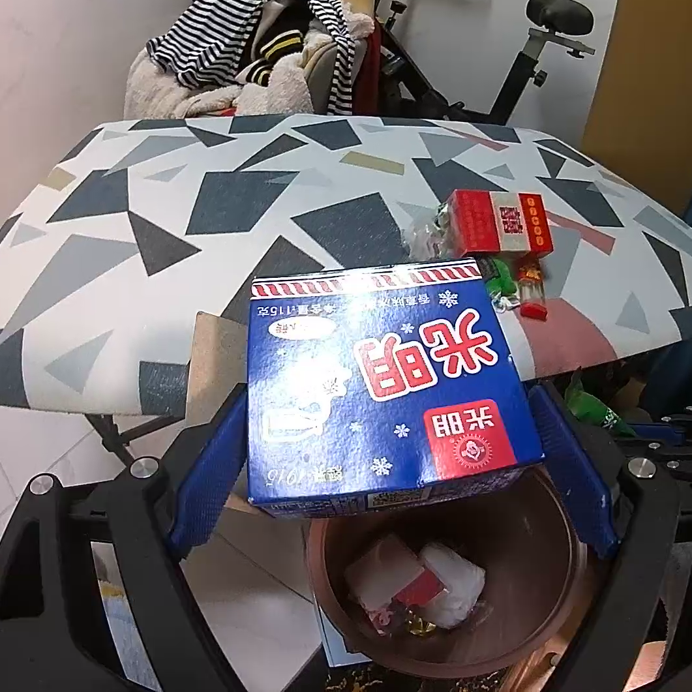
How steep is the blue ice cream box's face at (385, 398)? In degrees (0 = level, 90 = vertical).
11°
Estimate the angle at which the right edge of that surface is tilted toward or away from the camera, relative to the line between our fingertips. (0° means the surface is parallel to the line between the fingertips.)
away by 2°
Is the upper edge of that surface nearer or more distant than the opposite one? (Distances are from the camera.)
more distant
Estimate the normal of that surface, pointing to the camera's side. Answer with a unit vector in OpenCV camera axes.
[-0.04, -0.52, -0.85]
